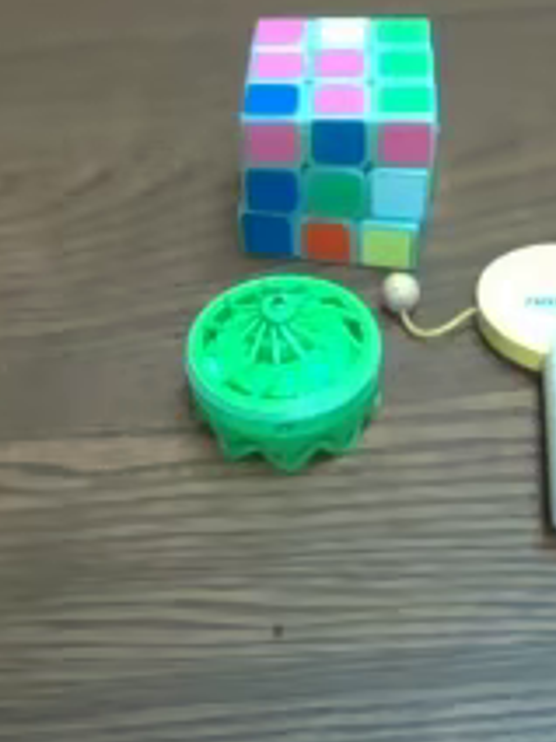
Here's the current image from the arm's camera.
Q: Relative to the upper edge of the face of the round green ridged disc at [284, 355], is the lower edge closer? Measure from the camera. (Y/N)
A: Y
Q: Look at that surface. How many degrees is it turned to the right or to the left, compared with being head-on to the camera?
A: 5° left
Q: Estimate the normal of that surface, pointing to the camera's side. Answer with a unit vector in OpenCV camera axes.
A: [-0.08, -0.62, -0.78]
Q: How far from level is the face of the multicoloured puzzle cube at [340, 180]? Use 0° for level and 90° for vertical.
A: 90°
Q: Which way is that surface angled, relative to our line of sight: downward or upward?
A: down
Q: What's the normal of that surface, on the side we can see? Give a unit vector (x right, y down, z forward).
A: [-0.12, 0.74, -0.66]
